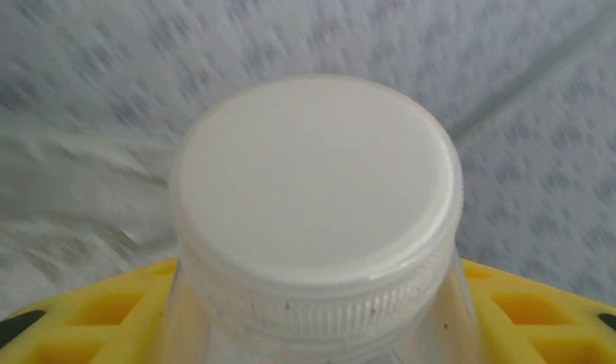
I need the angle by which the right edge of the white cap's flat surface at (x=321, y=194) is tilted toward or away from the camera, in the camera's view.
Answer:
4° away from the camera
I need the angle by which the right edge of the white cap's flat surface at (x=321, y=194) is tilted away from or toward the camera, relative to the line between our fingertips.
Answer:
3° away from the camera
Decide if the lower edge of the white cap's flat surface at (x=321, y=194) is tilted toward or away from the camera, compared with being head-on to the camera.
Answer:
toward the camera
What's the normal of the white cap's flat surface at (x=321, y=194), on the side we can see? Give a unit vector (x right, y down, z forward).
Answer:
(0.03, -0.58, -0.81)
